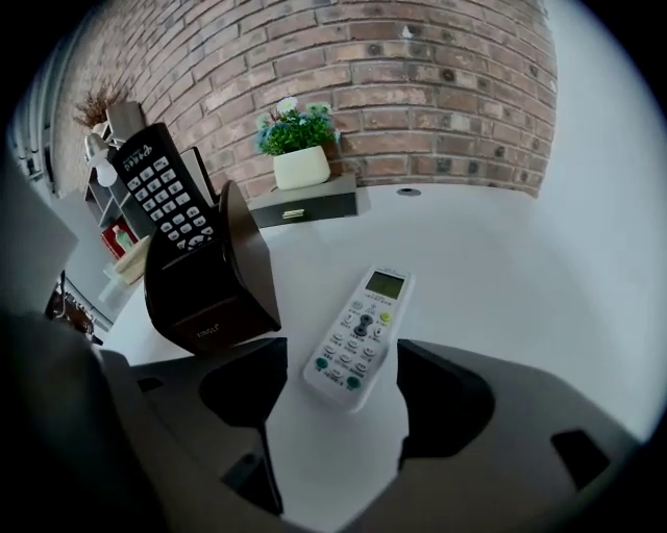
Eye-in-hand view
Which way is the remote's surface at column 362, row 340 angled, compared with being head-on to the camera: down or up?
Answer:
up
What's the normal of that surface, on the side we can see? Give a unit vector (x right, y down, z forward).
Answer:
(-0.15, -0.70, -0.70)
